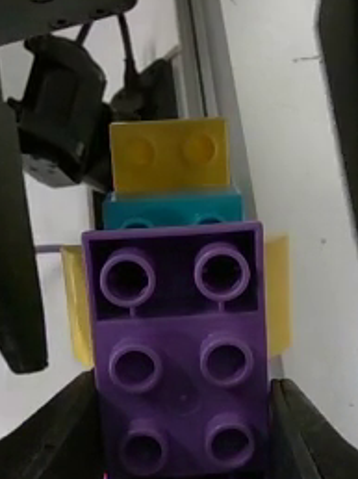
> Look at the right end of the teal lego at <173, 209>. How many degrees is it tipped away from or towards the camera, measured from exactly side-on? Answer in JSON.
{"direction": "away", "degrees": 7}
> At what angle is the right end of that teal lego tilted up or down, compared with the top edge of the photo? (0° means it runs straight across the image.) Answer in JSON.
{"direction": "up", "degrees": 4}
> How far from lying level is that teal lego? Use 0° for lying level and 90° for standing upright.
48°.
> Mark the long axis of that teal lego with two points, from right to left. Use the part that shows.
<243, 205> and <102, 213>
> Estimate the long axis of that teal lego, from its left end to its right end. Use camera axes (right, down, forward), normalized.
[0.99, -0.07, 0.12]
